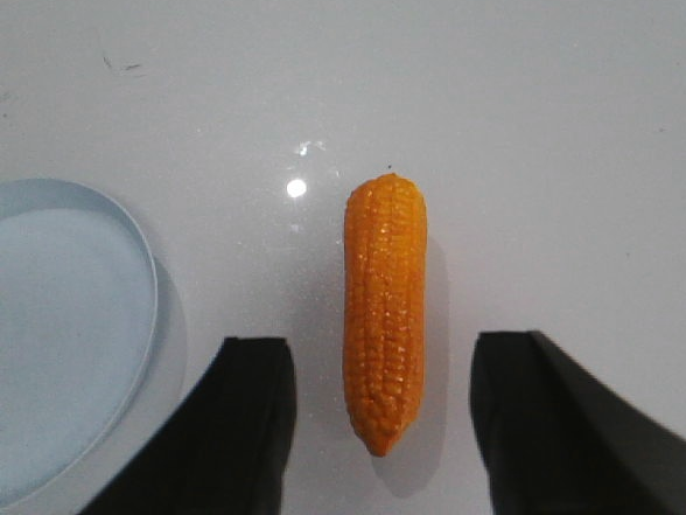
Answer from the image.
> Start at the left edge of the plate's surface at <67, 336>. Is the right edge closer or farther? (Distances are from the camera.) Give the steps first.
Normal (right, down, forward): [-0.13, -0.37, -0.92]
Result: Closer.
